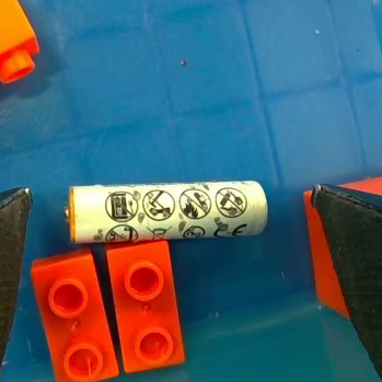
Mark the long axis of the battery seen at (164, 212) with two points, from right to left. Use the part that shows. (267, 208) and (66, 216)
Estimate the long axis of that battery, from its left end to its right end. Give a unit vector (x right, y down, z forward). [0.94, -0.03, 0.34]
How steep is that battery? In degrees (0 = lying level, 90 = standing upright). 2 degrees
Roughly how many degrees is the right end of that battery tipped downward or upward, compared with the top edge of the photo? 2 degrees up
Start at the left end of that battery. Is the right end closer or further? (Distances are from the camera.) further
